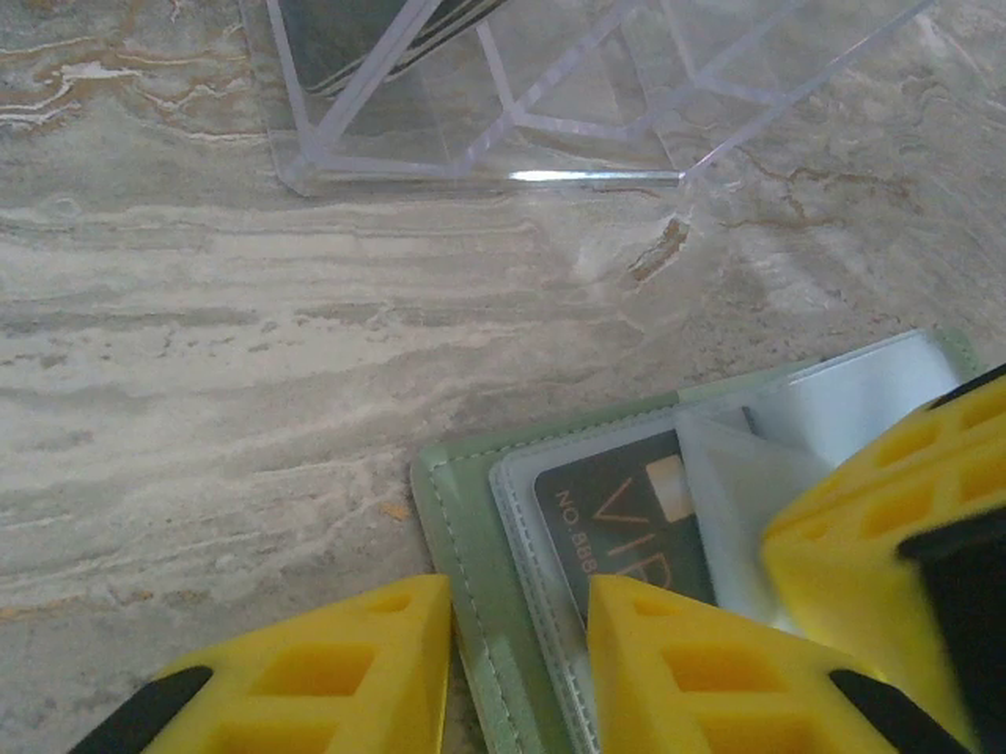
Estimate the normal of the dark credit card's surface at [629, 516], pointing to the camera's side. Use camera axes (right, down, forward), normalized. x=0.32, y=-0.37, z=-0.88
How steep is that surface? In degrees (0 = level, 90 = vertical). 3 deg
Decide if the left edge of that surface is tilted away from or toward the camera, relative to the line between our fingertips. toward
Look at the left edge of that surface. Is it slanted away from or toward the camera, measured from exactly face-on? toward
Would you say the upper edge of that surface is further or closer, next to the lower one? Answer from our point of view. further
